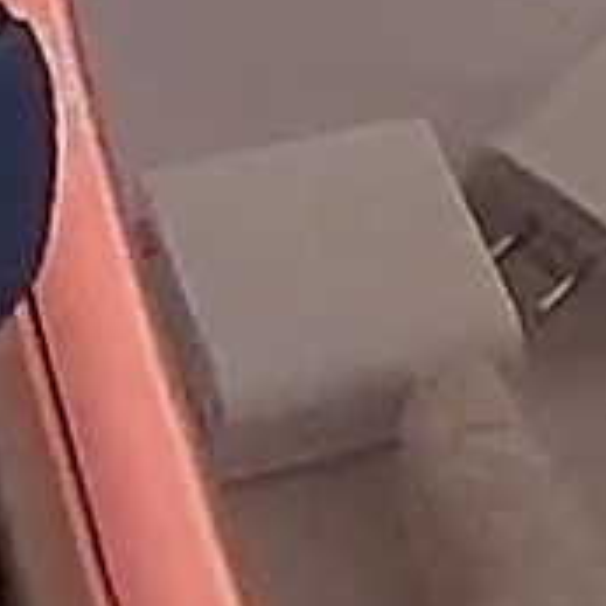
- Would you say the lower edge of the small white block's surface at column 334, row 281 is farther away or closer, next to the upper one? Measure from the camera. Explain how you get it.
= Normal (right, down, forward): [0.07, -0.56, -0.83]
Result: closer
